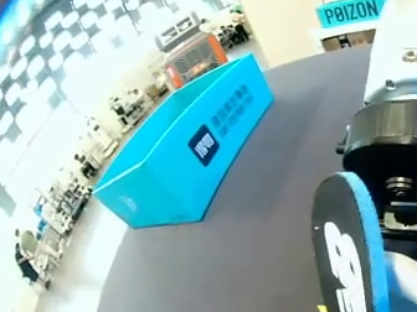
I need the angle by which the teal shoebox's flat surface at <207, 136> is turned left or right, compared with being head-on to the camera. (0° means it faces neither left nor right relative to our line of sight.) Right by 43 degrees.
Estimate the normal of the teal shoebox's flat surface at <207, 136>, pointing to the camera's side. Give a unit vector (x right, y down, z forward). x=0.66, y=-0.17, z=-0.73
